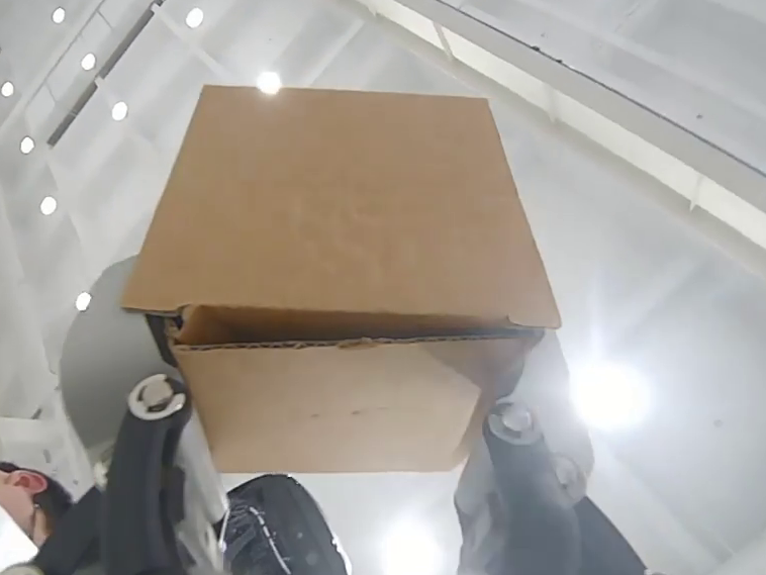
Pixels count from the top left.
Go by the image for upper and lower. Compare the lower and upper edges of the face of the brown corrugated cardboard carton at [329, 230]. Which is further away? upper
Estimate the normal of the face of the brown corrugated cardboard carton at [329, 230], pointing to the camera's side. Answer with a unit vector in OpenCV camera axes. (0.11, -0.60, -0.79)
